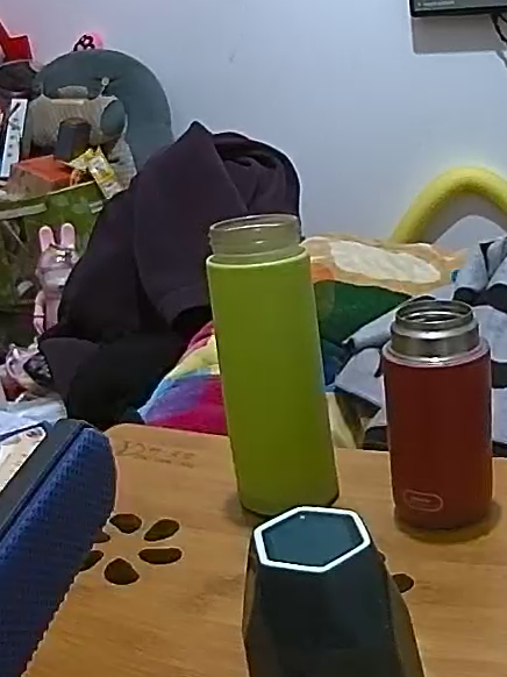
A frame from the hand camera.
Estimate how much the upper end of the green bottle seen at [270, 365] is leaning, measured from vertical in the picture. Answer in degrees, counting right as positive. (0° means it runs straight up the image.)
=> -5
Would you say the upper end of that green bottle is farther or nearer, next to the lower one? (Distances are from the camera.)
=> Nearer
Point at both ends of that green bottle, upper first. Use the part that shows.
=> [258, 215] and [286, 513]
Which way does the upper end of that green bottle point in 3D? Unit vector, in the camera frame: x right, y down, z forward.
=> (-0.08, -0.95, -0.30)
